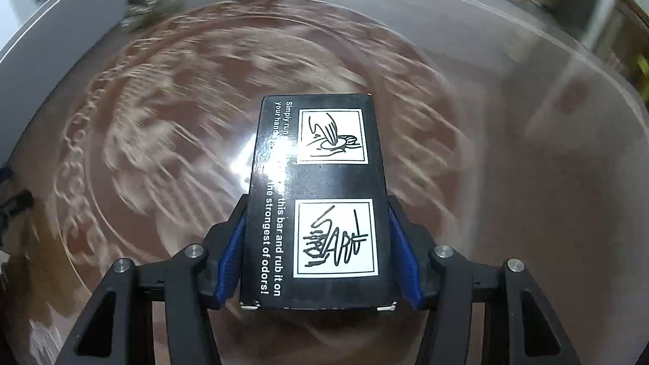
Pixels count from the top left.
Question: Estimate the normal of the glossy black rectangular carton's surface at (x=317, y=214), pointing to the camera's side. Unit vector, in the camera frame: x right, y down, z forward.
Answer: [-0.02, -0.49, -0.87]

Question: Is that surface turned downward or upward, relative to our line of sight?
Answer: Up

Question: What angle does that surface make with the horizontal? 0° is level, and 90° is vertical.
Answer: 4°

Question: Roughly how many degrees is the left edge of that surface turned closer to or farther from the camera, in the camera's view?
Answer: Farther by 2°

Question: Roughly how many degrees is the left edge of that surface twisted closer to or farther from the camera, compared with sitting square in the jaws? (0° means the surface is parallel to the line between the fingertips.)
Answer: Farther by 3°

